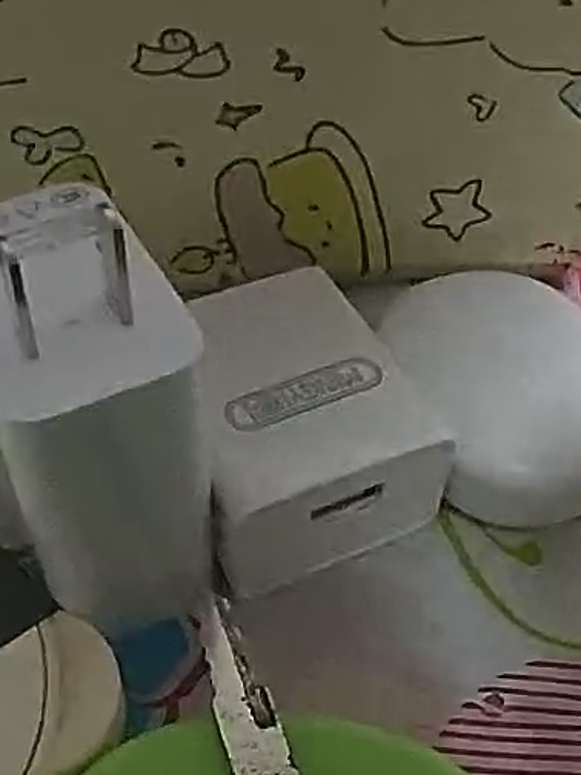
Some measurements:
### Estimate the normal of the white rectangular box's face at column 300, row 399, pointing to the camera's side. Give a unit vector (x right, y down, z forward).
x=0.06, y=-0.67, z=-0.74

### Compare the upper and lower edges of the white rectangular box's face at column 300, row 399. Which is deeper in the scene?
Upper

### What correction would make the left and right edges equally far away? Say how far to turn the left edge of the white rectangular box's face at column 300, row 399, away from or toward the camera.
Turn it away from the camera by 5 degrees

